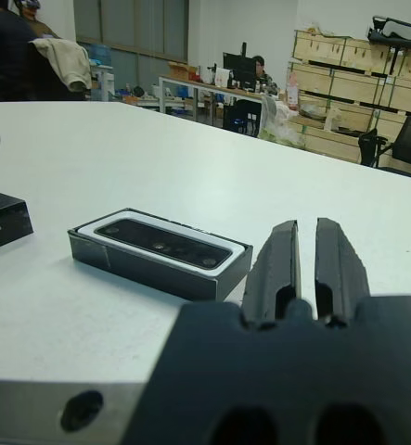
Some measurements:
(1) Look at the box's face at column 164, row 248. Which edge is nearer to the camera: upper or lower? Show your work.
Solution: Normal (right, down, forward): (0.02, -0.90, -0.43)
Result: Lower
